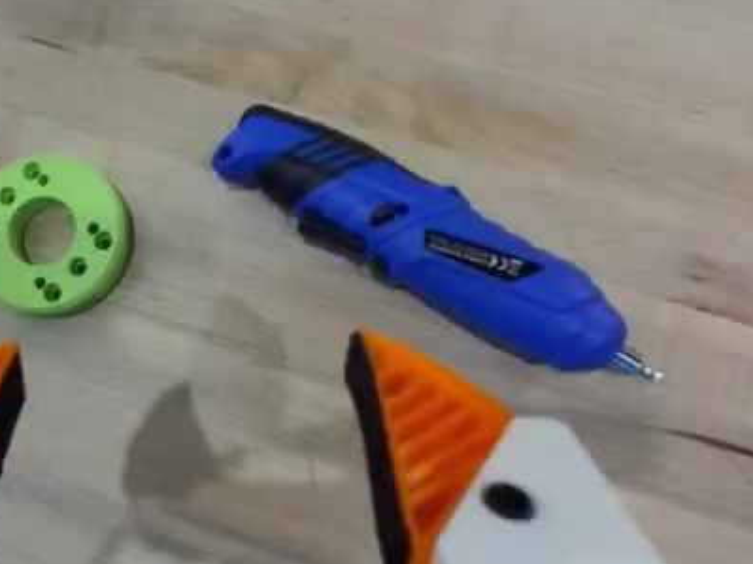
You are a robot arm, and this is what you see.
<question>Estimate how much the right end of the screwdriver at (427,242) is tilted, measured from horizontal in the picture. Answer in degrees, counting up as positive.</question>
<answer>-31</answer>
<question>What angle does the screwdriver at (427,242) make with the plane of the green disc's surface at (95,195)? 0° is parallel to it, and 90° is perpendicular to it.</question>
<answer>3°.</answer>
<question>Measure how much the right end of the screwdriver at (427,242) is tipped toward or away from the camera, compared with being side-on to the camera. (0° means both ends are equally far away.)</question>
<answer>Toward by 2°.</answer>
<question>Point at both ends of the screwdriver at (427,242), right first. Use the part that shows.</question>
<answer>(657,383) and (232,123)</answer>
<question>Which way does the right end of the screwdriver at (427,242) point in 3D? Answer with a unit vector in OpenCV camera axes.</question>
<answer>(0.83, 0.56, -0.06)</answer>
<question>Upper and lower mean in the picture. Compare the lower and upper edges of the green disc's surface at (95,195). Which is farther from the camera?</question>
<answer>Upper.</answer>
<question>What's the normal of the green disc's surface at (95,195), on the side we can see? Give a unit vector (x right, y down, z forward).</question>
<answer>(0.14, -0.20, -0.97)</answer>
